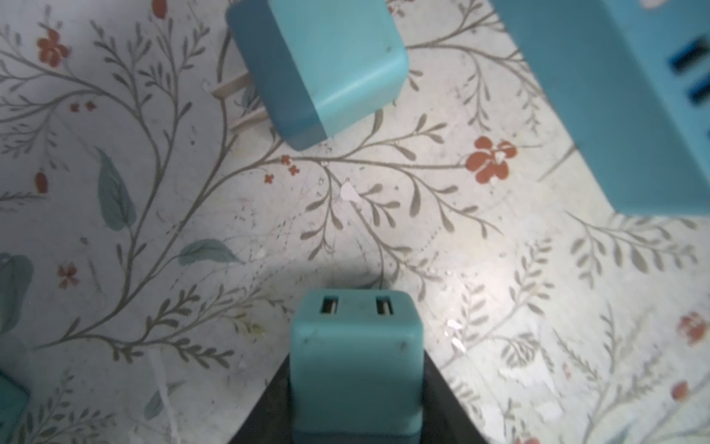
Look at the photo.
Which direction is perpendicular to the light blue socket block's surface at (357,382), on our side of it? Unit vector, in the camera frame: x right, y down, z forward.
x=-0.03, y=0.13, z=-0.99

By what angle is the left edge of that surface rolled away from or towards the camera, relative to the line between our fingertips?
Away from the camera by 3 degrees.

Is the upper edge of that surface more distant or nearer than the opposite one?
Nearer.

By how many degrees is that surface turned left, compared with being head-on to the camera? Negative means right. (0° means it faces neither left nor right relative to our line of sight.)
2

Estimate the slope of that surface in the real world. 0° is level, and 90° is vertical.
3 degrees.

